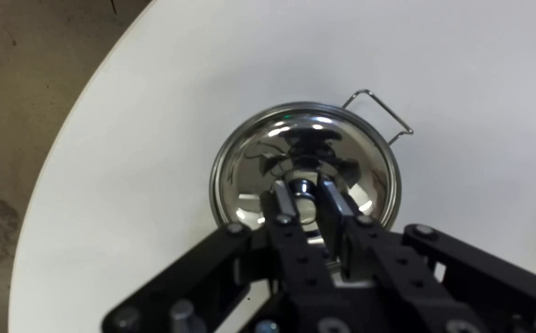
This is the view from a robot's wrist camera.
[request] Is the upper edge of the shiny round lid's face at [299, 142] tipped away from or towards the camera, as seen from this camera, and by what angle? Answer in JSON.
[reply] {"direction": "towards", "degrees": 12}
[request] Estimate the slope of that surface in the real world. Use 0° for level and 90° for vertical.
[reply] 3°.
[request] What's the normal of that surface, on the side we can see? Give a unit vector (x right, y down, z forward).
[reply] x=-0.01, y=0.27, z=-0.96
